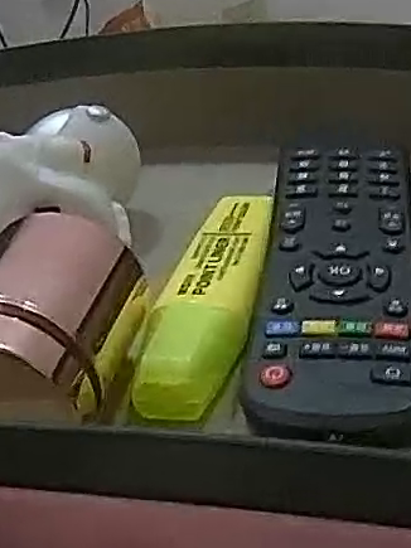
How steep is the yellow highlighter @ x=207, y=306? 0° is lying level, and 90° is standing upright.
1 degree.
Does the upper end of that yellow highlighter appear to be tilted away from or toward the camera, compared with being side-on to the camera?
Away from the camera.
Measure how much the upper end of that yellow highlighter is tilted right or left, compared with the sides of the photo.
19 degrees right.
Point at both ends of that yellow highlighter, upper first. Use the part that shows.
x=248, y=188 and x=167, y=426
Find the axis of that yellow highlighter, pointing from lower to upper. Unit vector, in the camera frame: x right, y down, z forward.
(0.19, -0.53, 0.83)
